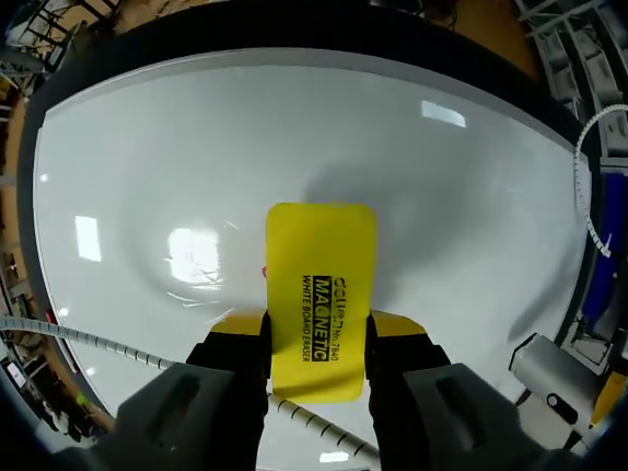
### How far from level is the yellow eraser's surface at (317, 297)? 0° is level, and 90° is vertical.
10°

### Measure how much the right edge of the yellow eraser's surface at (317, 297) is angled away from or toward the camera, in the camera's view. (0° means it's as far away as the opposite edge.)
away by 1°

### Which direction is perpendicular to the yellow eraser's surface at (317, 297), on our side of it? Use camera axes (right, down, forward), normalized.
x=0.01, y=0.04, z=-1.00

